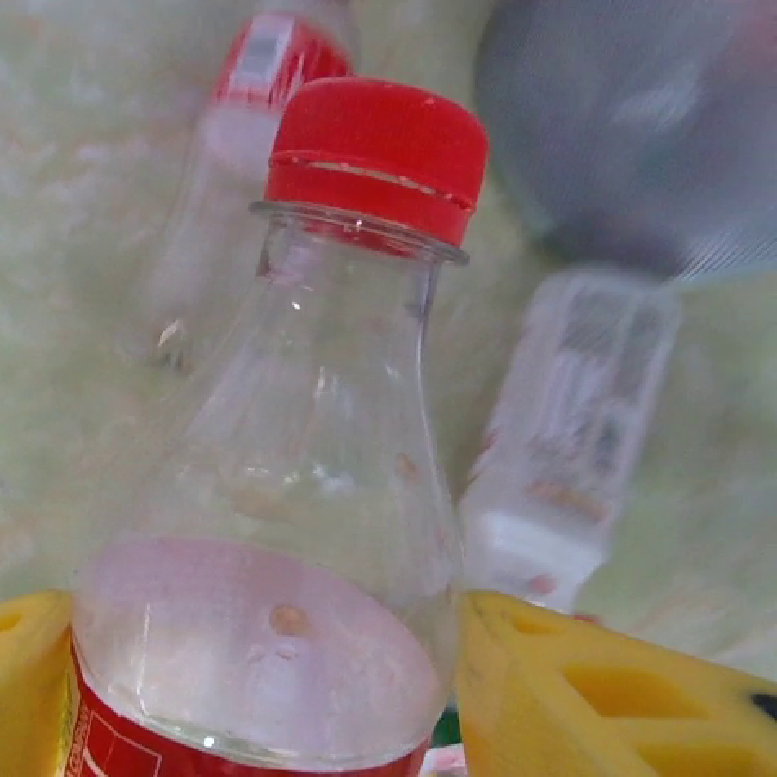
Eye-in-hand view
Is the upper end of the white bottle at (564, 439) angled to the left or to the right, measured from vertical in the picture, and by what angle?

17 degrees to the right.

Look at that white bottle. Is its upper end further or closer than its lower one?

Further.

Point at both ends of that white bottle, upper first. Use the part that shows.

(614, 270) and (513, 604)

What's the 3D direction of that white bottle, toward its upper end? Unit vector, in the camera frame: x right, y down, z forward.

[0.33, -0.90, 0.29]

